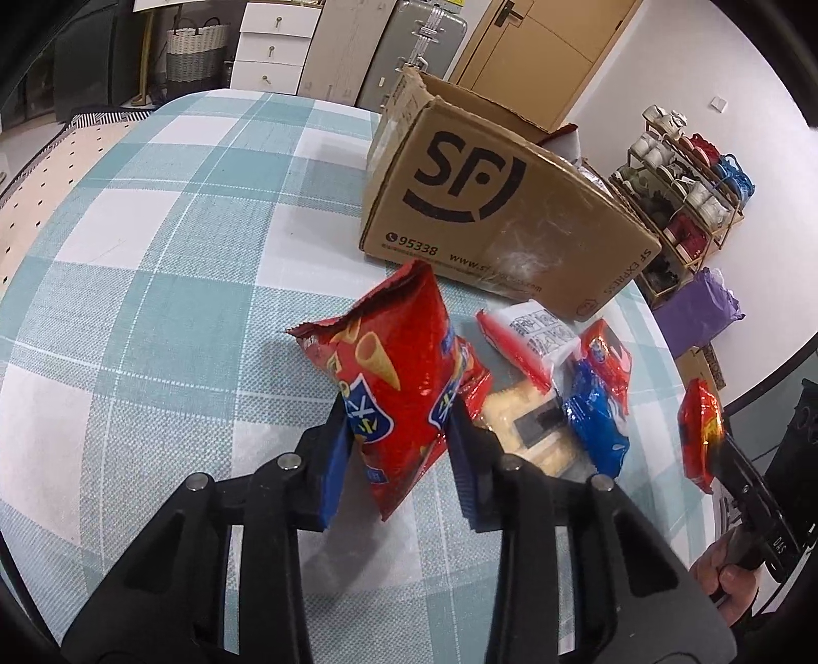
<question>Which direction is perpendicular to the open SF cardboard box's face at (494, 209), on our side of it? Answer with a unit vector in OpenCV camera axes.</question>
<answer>x=0.04, y=0.79, z=-0.61</answer>
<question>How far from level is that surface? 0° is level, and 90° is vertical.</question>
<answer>86 deg</answer>
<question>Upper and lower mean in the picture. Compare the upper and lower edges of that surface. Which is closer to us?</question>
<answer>Upper</answer>
